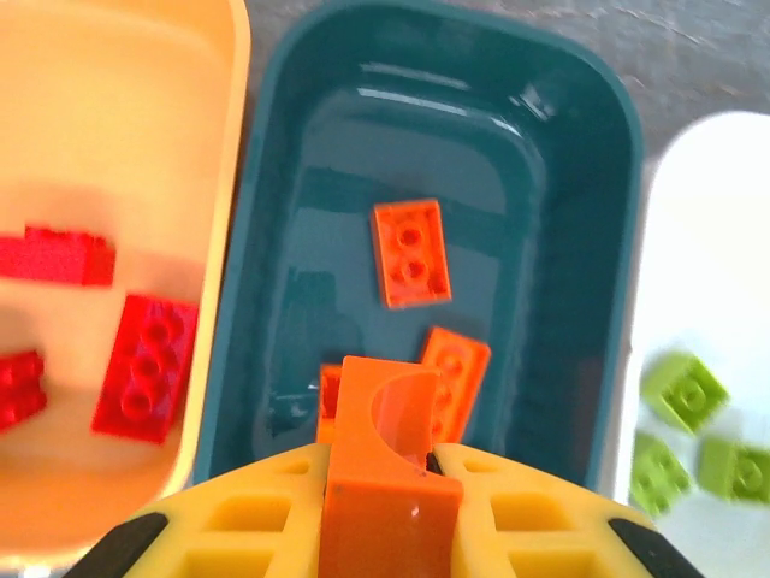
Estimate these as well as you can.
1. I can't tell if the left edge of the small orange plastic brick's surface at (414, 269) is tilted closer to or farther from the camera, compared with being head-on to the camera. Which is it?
Closer.
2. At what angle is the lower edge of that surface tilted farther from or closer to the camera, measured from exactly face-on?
Farther by 2 degrees.
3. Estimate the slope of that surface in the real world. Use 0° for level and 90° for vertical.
7 degrees.
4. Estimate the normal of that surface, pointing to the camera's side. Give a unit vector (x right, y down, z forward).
x=0.09, y=0.08, z=-0.99
